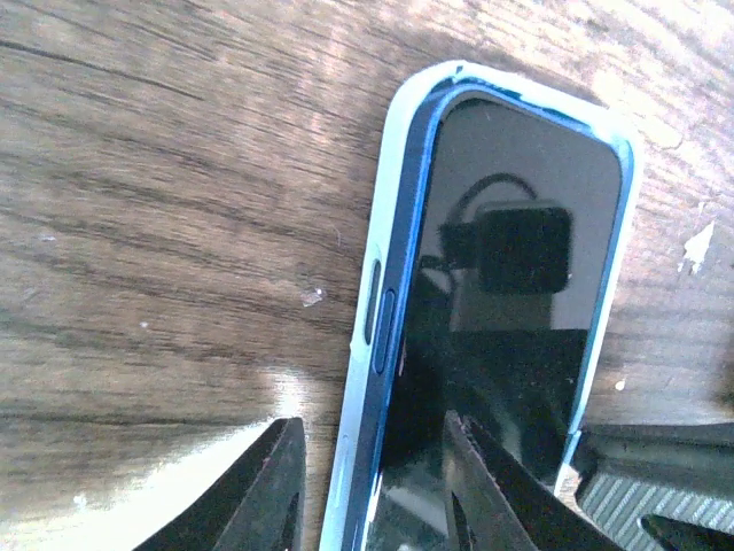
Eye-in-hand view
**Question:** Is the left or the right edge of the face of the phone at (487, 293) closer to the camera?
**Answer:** The left edge

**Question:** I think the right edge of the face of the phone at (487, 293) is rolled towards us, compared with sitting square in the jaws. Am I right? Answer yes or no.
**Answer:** No

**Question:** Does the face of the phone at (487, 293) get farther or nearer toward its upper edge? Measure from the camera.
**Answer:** Nearer

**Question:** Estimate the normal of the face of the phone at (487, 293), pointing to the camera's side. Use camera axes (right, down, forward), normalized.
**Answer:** (0.44, 0.21, -0.87)

